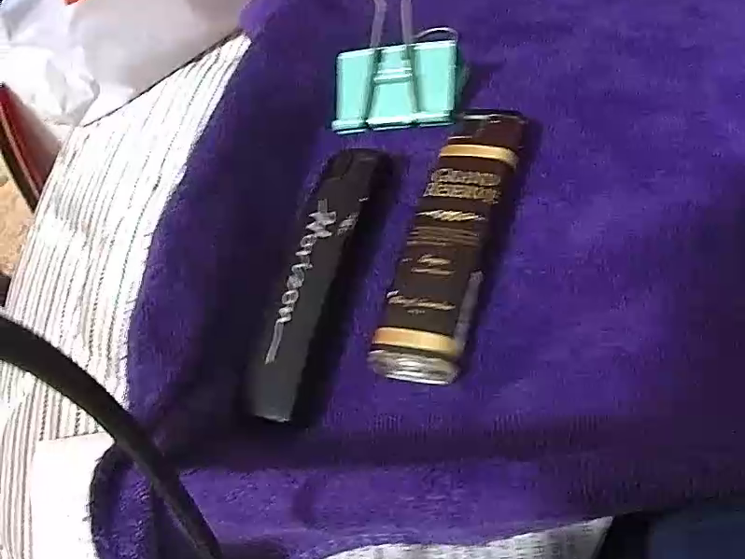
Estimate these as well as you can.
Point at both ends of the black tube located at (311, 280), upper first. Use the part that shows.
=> (365, 144) and (274, 421)
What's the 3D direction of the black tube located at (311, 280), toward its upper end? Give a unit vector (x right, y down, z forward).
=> [0.27, -0.88, 0.38]
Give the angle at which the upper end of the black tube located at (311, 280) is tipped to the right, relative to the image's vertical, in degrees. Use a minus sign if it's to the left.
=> 18
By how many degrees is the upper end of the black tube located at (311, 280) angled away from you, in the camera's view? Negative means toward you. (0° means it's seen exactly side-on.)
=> 22
